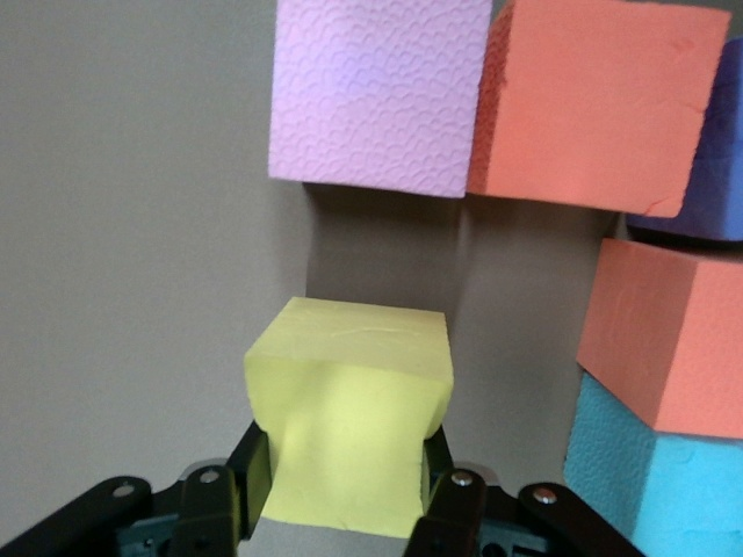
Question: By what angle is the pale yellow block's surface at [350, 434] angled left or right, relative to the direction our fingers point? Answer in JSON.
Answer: {"direction": "left", "degrees": 3}

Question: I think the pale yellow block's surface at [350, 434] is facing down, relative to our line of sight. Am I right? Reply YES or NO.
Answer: YES

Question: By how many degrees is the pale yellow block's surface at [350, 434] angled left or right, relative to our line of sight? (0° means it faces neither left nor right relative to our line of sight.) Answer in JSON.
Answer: {"direction": "left", "degrees": 7}

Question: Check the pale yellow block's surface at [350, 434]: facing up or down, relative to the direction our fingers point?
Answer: down

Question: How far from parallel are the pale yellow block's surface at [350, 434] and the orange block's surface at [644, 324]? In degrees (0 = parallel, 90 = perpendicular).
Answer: 87 degrees

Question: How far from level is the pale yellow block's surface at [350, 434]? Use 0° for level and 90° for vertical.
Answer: 3 degrees

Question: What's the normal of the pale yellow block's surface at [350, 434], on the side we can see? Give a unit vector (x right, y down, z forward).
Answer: x=-0.07, y=0.24, z=-0.97

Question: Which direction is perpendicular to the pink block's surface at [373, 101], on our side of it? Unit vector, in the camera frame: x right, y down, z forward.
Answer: x=-0.02, y=0.20, z=-0.98

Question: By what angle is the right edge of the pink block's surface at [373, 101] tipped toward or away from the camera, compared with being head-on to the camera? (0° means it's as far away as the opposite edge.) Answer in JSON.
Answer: {"direction": "toward", "degrees": 1}

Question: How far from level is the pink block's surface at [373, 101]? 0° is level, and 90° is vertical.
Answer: 1 degree

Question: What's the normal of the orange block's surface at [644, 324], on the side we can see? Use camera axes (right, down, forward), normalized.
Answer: x=-1.00, y=-0.10, z=-0.02

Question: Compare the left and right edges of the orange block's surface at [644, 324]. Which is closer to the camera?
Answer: right

